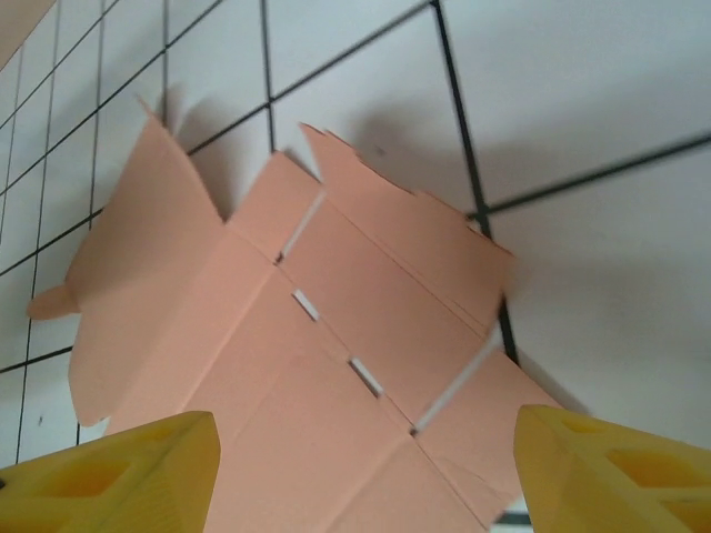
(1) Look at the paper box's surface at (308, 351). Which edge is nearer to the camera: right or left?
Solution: The right edge
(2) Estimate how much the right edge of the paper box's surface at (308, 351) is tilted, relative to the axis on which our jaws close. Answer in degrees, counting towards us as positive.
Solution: 34
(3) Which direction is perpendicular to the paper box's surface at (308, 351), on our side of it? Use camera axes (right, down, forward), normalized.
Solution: (-0.57, -0.18, -0.80)
